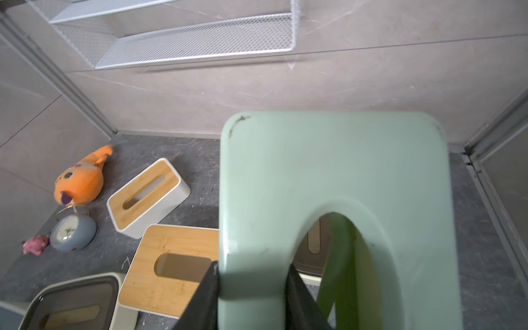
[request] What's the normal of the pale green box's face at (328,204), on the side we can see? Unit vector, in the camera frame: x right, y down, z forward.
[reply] (0.06, -0.10, -0.99)
